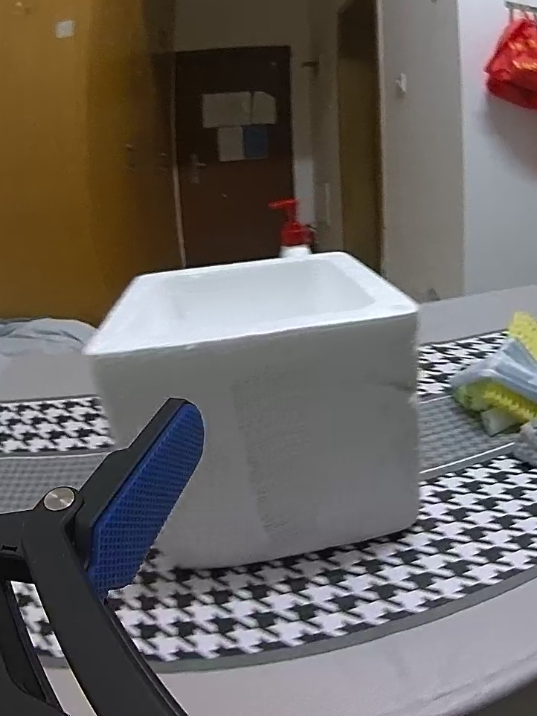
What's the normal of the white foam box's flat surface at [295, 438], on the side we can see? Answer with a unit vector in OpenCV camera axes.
x=0.11, y=0.39, z=-0.91
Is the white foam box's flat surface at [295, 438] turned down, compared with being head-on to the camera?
Yes
